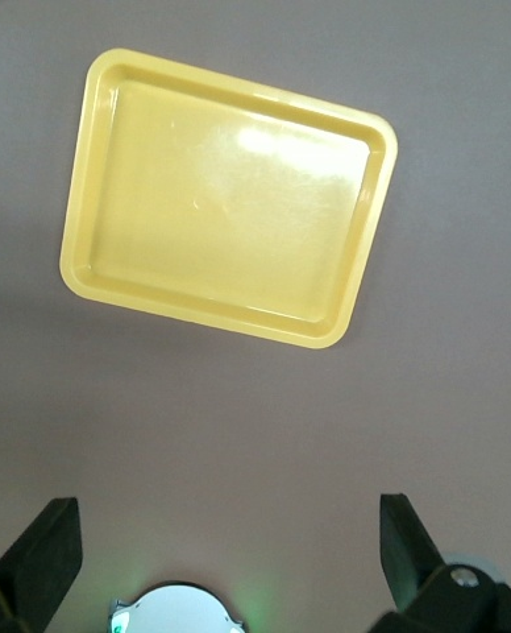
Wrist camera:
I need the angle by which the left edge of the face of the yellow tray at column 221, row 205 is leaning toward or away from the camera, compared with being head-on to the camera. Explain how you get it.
Normal (right, down, forward): [0.00, 0.25, -0.97]
Result: Away from the camera by 4°

